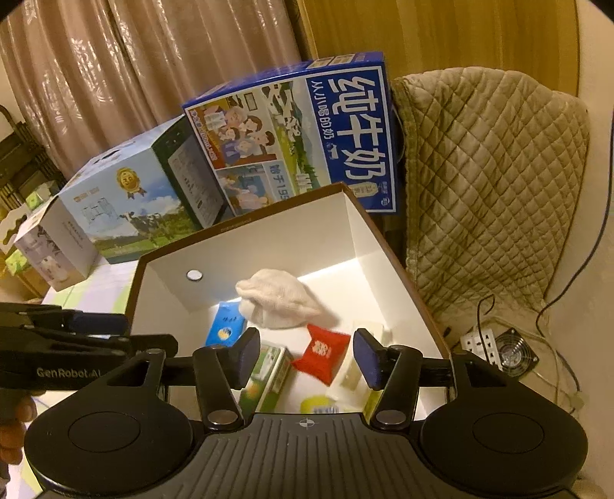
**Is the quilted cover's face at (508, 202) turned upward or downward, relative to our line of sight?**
Down

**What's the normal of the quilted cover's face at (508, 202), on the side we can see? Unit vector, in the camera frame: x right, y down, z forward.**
[-0.06, 0.59, -0.80]

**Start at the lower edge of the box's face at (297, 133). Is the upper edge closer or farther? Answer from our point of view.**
Closer

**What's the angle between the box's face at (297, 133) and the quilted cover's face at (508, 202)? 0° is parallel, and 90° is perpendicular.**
14°

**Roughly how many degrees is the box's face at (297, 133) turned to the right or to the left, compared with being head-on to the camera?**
Left by 16°

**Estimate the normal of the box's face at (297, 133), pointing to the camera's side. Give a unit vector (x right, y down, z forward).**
[-0.23, 0.71, -0.66]

